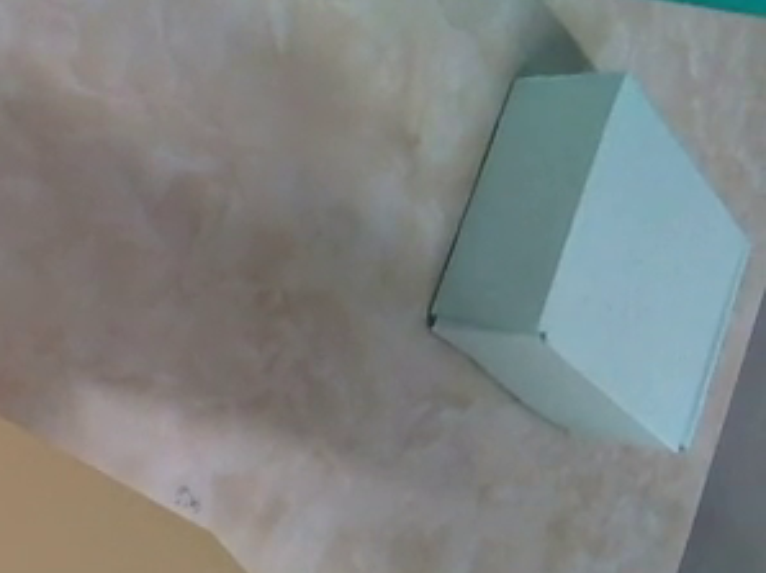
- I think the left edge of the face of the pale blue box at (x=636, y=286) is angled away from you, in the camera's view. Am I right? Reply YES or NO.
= NO
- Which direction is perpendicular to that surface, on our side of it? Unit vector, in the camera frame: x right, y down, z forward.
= (0.83, 0.15, -0.54)
